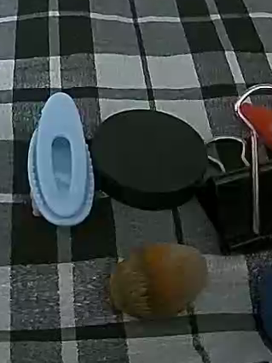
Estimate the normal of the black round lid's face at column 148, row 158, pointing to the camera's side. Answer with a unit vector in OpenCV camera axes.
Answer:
(0.06, -0.65, -0.76)
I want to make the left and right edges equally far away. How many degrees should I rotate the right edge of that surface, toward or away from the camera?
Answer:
Turn it toward the camera by 5°
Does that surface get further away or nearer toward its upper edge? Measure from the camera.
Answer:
Further away
